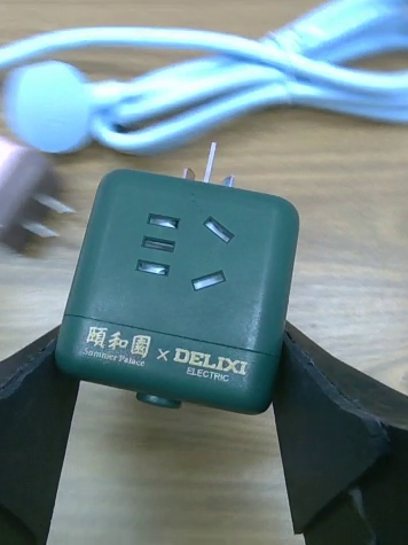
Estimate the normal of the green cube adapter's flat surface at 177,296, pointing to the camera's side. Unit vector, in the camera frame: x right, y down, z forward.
(0.03, -0.18, -0.98)
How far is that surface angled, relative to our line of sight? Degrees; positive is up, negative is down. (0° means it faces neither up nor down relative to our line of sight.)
7
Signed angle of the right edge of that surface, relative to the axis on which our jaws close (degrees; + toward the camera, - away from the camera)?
0
